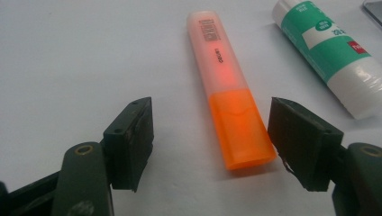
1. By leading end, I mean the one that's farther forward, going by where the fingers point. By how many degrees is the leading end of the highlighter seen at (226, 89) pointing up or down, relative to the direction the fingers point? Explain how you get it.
Ends: upper (201, 9); lower (251, 166)
Axis, lower to upper (right, down, forward): x=-0.16, y=-0.85, z=0.51
Fingers: x=0.00, y=-0.30, z=0.95
Result: up by 41°
